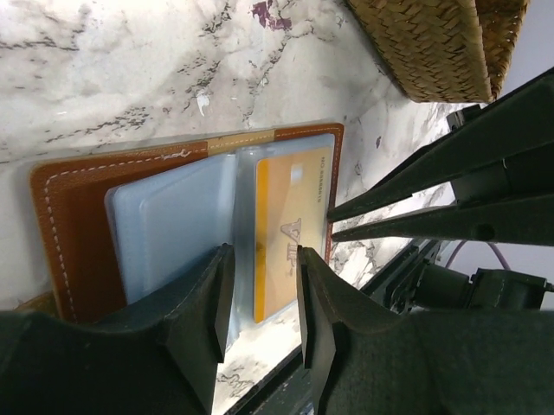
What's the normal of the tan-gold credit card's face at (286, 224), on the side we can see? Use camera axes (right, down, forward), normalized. [0.76, 0.27, -0.59]
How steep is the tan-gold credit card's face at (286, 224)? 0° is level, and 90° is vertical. 1°
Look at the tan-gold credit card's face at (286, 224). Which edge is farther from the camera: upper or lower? lower
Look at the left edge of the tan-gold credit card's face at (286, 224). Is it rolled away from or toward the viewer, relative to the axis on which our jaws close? toward
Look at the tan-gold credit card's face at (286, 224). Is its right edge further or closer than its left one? further
